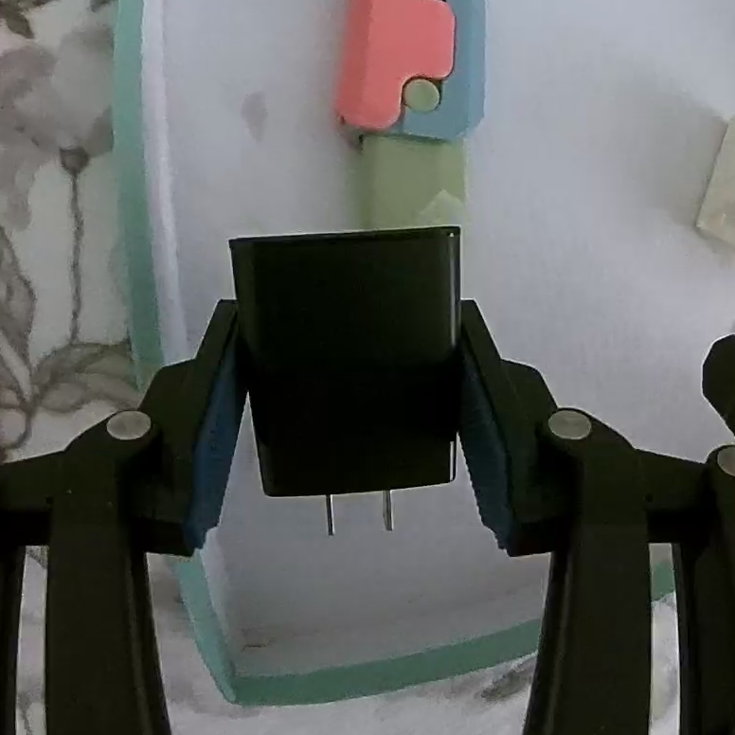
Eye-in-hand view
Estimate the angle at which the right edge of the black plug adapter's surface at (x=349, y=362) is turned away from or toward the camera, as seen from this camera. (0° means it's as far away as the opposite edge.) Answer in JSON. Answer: {"direction": "away", "degrees": 2}
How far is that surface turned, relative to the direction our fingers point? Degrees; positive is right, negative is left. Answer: 1
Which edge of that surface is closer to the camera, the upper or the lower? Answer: Upper.
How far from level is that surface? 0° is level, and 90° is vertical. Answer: 14°.
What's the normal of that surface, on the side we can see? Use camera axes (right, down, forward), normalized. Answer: [0.07, 0.29, -0.95]
